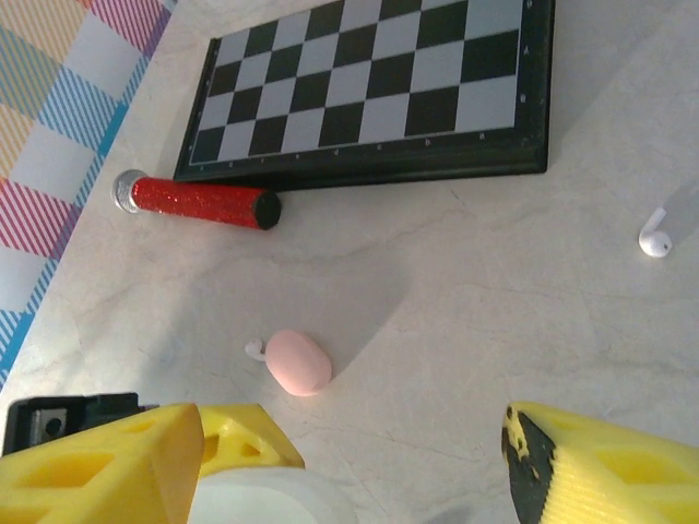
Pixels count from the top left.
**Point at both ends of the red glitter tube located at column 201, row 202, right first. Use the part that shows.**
column 280, row 213 and column 112, row 189

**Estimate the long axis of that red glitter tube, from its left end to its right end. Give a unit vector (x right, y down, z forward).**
[0.86, 0.17, -0.47]

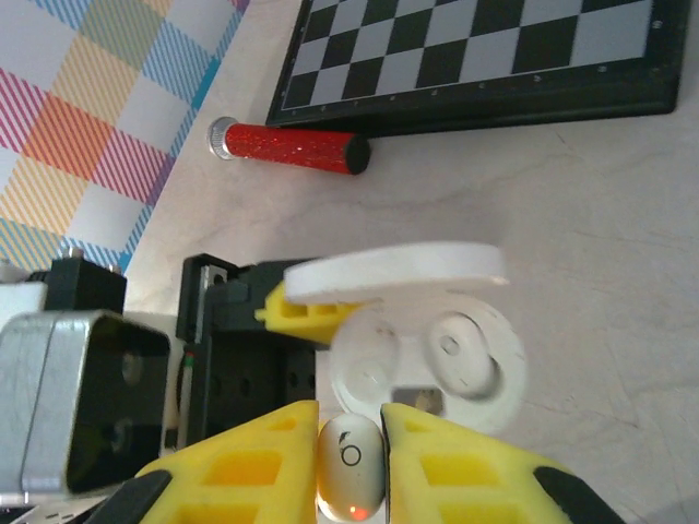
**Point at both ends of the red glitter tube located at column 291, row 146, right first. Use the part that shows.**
column 369, row 158 and column 208, row 135

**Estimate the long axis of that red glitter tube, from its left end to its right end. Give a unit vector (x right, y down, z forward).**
[0.77, 0.26, -0.58]

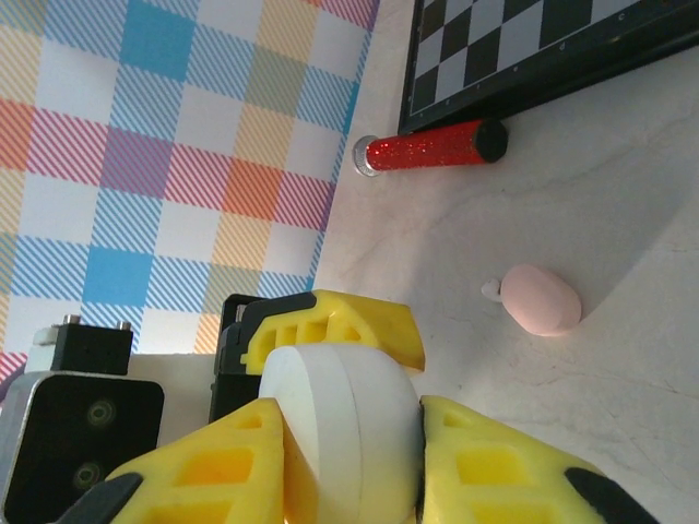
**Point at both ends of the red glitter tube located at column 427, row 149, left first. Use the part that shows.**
column 353, row 158 and column 507, row 139

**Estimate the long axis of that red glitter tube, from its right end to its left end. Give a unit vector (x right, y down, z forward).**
[-0.48, -0.15, 0.87]

